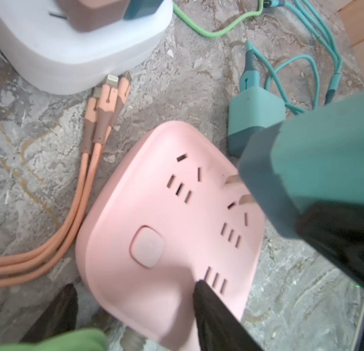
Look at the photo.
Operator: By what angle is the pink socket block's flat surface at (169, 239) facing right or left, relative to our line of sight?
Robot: right by 34°
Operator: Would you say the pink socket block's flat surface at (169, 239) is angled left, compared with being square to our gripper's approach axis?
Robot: no
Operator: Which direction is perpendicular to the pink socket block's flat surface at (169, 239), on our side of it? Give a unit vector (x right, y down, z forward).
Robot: x=0.60, y=-0.15, z=-0.78
